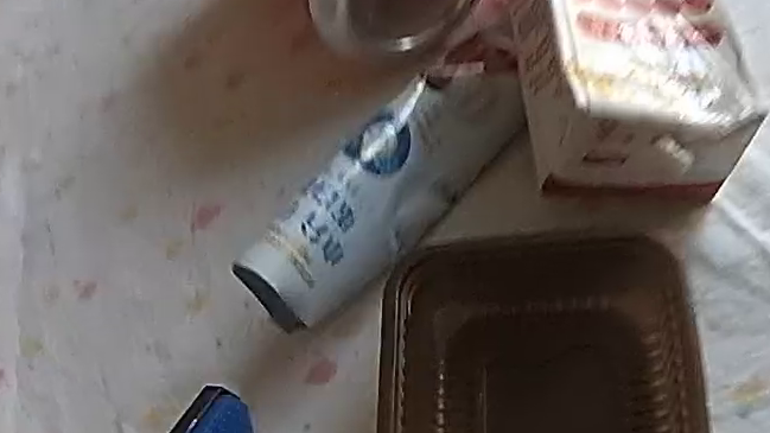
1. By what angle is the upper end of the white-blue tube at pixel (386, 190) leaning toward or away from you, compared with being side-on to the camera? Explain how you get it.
Ends: upper (506, 66); lower (269, 316)
Axis, lower to upper (right, down, forward): x=0.62, y=-0.67, z=0.41
Result: 27 deg away from me
